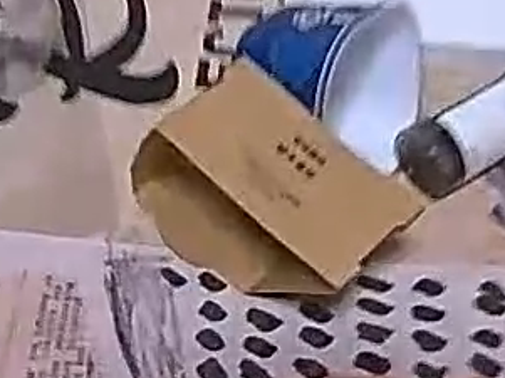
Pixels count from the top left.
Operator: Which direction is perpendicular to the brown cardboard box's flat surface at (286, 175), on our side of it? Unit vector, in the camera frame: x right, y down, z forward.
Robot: x=0.05, y=-0.47, z=-0.88
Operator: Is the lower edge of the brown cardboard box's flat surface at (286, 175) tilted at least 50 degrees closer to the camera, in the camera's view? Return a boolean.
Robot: False
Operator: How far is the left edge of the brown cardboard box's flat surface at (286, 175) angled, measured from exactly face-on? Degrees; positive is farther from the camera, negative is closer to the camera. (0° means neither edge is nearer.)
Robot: -5
